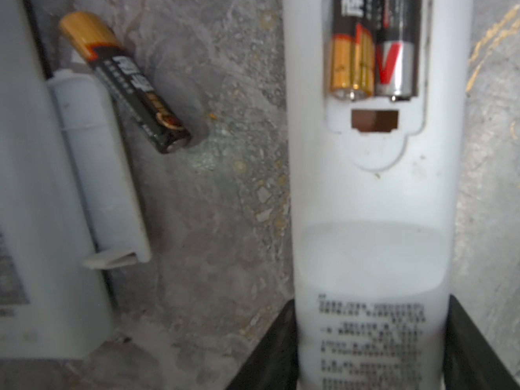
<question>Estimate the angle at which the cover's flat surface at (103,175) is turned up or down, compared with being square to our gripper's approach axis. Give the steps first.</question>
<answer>Normal (right, down, forward): x=-0.41, y=0.32, z=-0.85
Fingers: x=0.32, y=-0.54, z=0.78
Result: up by 14 degrees</answer>
